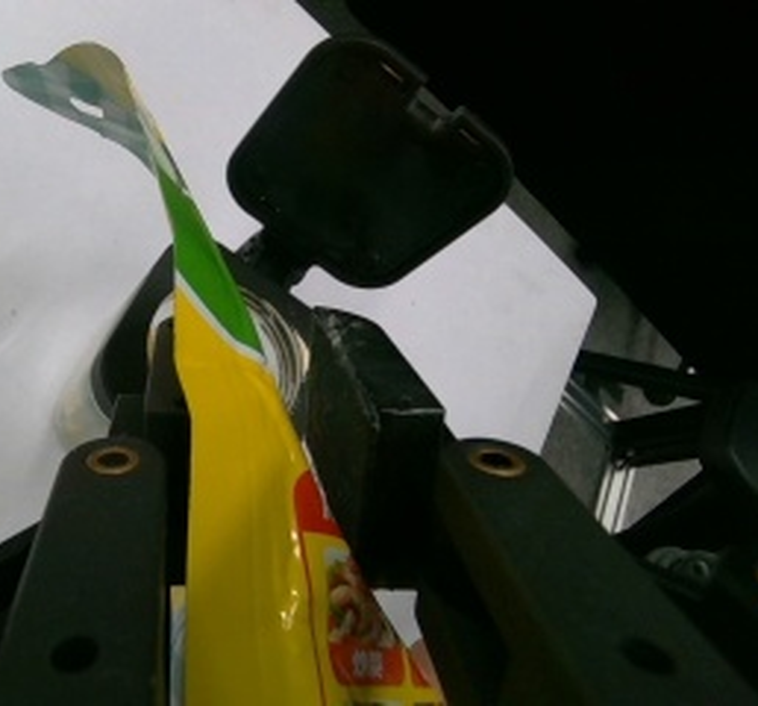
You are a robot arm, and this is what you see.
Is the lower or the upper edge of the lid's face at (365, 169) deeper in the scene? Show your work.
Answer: Normal (right, down, forward): (-0.19, 0.68, -0.71)
Result: The lower edge.
